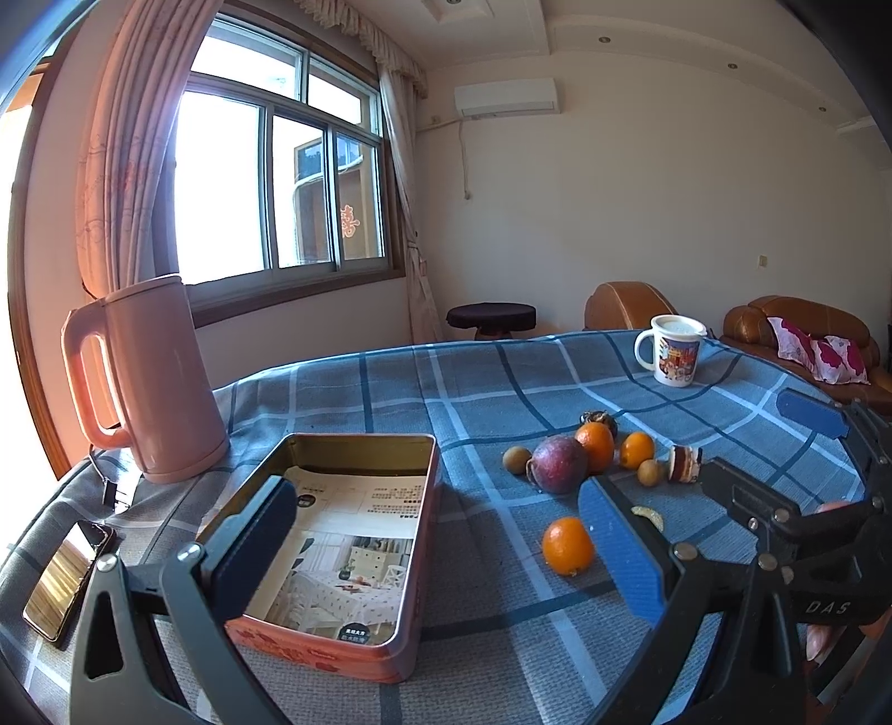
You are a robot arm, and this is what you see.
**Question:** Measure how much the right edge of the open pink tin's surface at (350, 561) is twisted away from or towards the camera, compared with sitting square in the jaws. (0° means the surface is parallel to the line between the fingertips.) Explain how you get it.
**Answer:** Normal (right, down, forward): [-0.05, -0.95, -0.30]
Line between the fingertips: [1.00, 0.01, 0.04]
Result: 4° towards the camera

